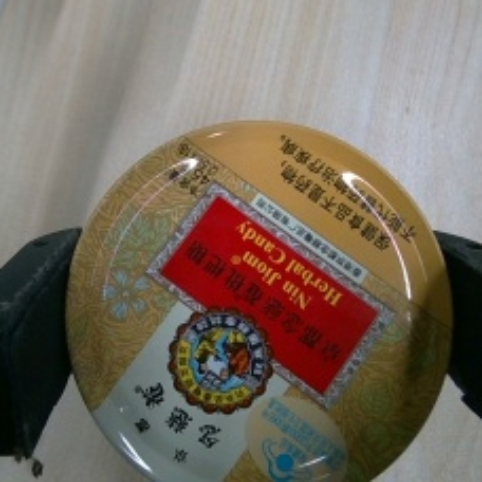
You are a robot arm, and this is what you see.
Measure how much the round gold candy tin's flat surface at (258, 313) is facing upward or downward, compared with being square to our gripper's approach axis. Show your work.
Normal (right, down, forward): [0.06, 0.00, -1.00]
Fingers: [-0.06, -0.33, 0.94]
Result: up by 19°
